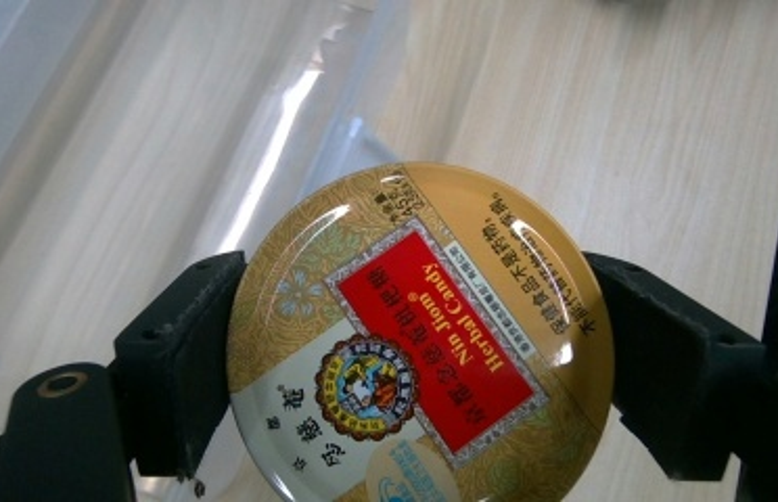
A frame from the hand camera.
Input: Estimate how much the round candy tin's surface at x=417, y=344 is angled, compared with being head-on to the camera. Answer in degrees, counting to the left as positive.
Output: -4
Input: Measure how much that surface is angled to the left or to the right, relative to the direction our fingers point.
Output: left by 2 deg
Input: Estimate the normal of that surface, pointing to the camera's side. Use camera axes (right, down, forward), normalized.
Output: (0.01, -0.10, -0.99)
